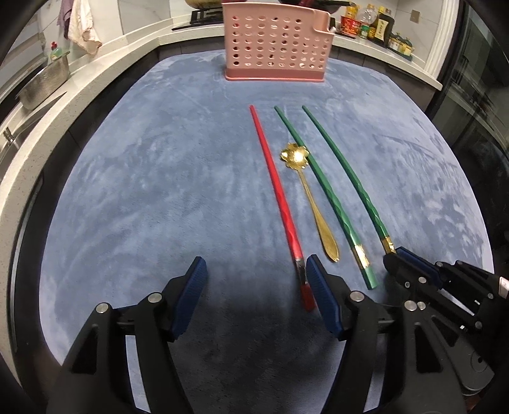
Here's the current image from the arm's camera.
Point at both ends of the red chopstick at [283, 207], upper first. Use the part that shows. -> [251, 105] and [310, 311]
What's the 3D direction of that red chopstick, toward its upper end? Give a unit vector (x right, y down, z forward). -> x=-0.18, y=-0.86, z=0.47
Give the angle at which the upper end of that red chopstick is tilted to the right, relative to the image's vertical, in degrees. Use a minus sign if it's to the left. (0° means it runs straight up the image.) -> -16
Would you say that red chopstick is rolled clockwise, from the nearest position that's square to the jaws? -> no
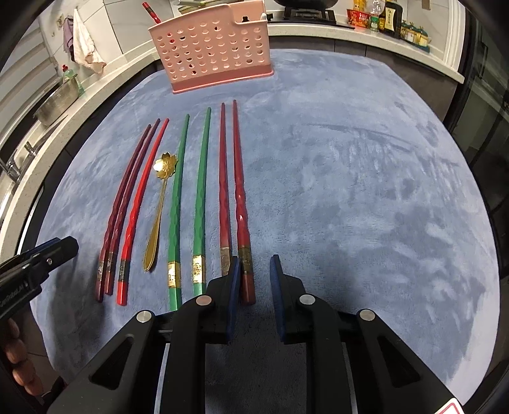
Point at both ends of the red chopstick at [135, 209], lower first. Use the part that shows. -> [121, 305] and [167, 118]
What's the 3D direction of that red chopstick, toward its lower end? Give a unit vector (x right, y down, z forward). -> x=0.07, y=0.85, z=-0.52
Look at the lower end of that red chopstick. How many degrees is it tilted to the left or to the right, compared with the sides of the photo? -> to the left by 14 degrees
